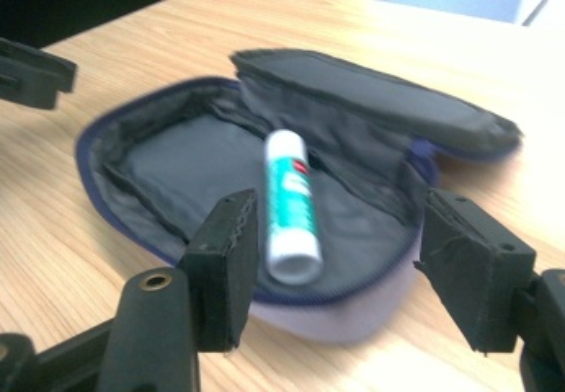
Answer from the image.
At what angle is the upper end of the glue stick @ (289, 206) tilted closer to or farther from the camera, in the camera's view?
Farther by 44 degrees
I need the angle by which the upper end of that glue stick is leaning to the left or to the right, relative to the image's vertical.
Left by 4 degrees
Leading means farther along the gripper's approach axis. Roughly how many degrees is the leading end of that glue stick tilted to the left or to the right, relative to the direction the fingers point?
Left by 6 degrees
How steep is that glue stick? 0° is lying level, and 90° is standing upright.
0 degrees
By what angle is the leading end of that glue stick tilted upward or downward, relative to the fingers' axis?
Up by 29 degrees
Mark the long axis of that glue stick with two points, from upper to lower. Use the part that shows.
(284, 129) and (295, 284)
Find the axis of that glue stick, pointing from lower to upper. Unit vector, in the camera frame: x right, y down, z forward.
x=-0.04, y=-0.73, z=0.69
